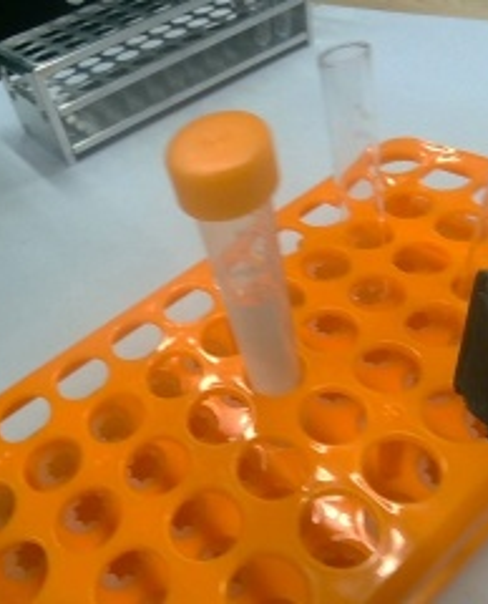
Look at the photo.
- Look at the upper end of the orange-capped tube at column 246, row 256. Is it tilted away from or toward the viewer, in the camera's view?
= toward
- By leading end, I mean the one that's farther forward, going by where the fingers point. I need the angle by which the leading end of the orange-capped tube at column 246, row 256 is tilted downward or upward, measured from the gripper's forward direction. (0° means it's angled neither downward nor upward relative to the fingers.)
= down by 57 deg
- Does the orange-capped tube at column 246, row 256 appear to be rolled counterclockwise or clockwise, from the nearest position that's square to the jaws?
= CCW
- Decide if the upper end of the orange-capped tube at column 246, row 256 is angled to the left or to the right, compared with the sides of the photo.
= left
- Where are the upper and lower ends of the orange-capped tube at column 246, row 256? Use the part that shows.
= column 211, row 114 and column 279, row 394
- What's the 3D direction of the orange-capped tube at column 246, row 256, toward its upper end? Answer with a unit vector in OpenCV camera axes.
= (-0.16, -0.60, -0.78)
